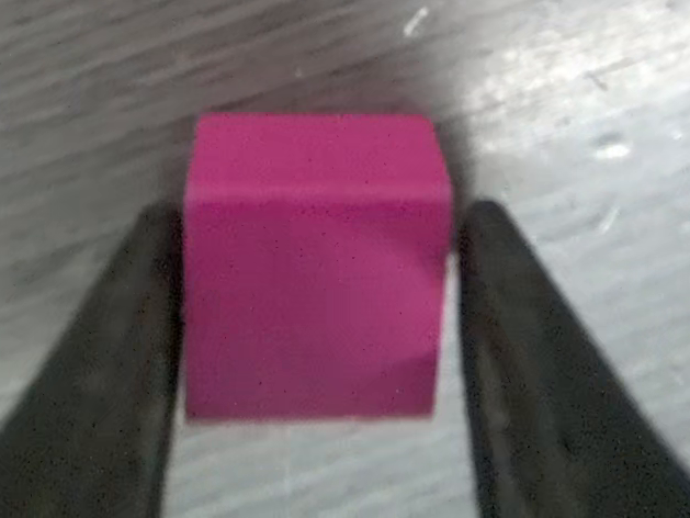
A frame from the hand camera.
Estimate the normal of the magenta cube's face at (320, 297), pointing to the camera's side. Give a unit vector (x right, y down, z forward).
(0.06, 0.61, -0.79)
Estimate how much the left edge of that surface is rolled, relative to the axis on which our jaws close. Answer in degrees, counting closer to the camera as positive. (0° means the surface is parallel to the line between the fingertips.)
1
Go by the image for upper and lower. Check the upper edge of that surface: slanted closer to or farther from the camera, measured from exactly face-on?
Closer to the camera.
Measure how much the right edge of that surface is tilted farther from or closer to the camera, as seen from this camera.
2° farther from the camera.
